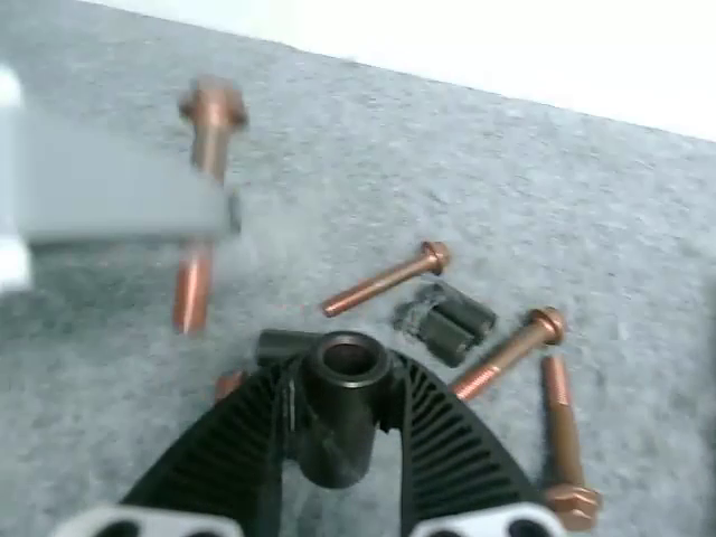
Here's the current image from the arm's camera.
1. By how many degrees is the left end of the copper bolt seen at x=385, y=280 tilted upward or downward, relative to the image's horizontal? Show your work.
Ends: left x=323, y=312; right x=448, y=249
Result: 27° downward
